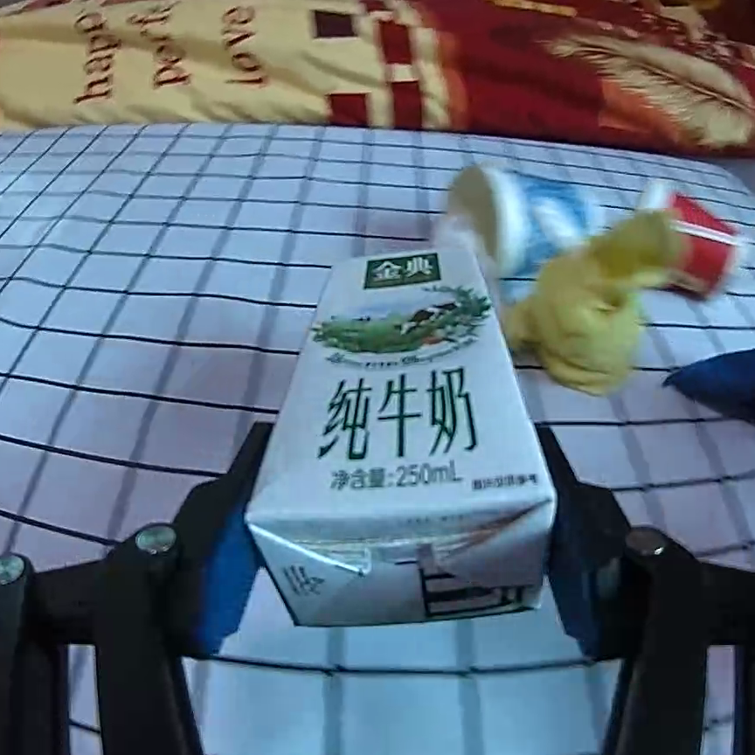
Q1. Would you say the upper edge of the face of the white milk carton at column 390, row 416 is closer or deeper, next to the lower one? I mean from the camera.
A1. deeper

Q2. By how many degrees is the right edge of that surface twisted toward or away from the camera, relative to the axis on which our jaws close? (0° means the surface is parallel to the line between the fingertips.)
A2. toward by 7°

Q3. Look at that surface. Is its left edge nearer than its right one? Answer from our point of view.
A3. nope

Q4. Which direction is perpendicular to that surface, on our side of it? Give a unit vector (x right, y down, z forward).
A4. [-0.14, -0.83, -0.54]

